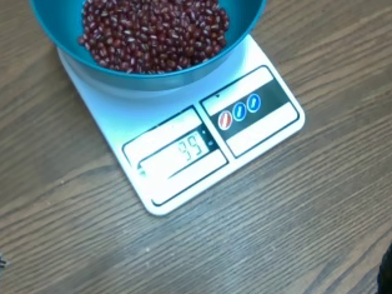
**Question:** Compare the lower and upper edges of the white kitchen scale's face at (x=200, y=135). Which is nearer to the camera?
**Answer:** the lower edge

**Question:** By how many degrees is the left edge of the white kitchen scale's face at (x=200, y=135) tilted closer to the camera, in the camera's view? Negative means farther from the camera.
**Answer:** 6

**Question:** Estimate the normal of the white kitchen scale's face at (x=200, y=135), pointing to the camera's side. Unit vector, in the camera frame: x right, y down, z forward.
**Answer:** (0.10, -0.17, -0.98)

